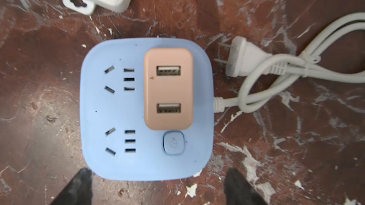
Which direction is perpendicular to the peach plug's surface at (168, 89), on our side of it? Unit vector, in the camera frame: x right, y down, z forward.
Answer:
(0.15, 0.22, -0.96)
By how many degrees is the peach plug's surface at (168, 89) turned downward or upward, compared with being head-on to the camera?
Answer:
10 deg down
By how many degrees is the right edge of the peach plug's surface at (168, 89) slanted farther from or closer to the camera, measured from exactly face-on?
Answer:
5 deg farther
